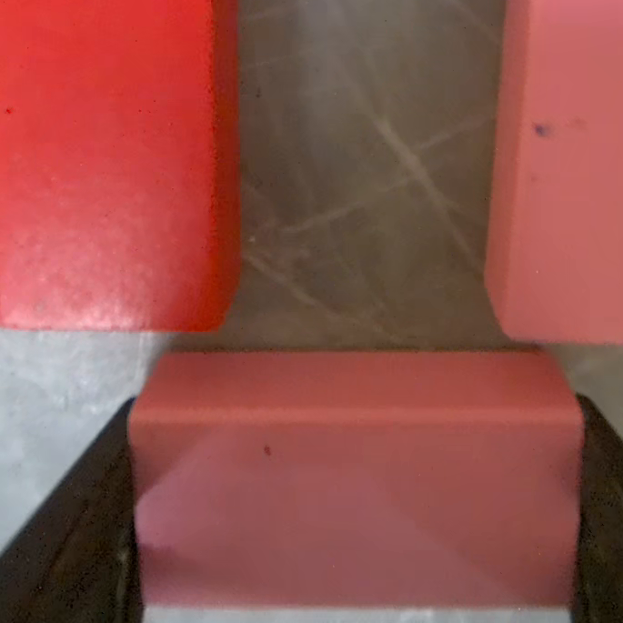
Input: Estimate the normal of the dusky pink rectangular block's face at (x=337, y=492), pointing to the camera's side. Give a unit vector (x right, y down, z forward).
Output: (-0.07, 0.45, -0.89)
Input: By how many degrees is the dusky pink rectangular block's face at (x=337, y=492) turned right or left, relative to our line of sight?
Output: 2 degrees left
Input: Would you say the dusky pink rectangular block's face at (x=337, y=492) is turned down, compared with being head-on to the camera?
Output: Yes
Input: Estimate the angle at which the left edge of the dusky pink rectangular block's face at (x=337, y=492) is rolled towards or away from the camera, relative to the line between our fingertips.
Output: 1 degree away
